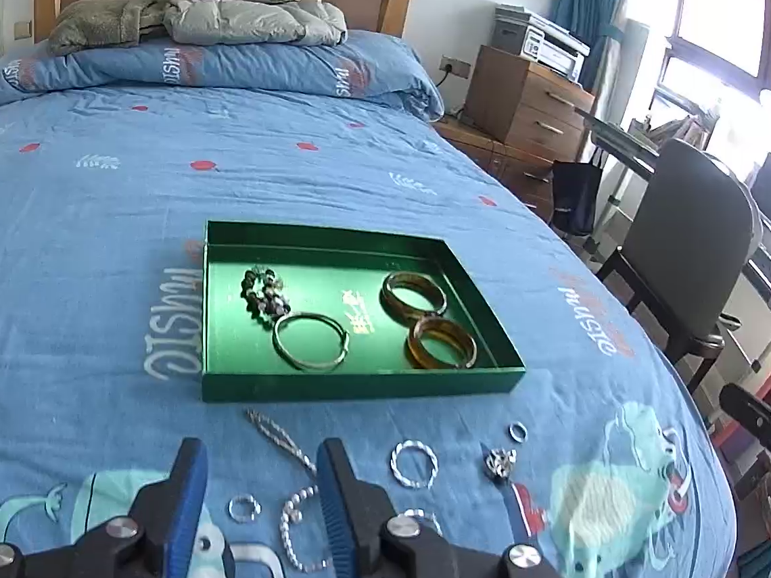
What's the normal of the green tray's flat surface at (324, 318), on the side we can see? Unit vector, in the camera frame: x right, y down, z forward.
x=0.30, y=-0.77, z=-0.57
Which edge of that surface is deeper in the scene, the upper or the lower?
upper
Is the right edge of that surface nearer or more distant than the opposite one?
more distant
